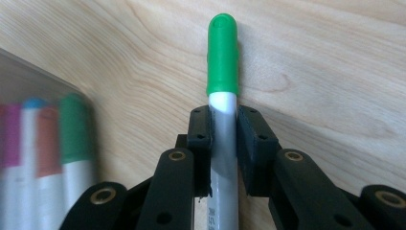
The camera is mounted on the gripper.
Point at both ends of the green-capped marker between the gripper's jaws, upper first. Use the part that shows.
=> [223, 13] and [223, 95]
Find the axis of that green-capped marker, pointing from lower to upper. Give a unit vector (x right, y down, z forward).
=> x=0.02, y=-0.99, z=0.17
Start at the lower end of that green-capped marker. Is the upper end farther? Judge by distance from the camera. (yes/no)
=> Yes.
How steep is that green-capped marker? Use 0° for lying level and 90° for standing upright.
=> 1°.
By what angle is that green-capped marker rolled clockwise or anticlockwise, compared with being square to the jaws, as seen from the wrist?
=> 1° clockwise.
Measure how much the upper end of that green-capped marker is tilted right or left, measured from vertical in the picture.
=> 0°.
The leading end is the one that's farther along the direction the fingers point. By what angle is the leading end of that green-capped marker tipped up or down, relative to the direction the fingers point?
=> 63° up.
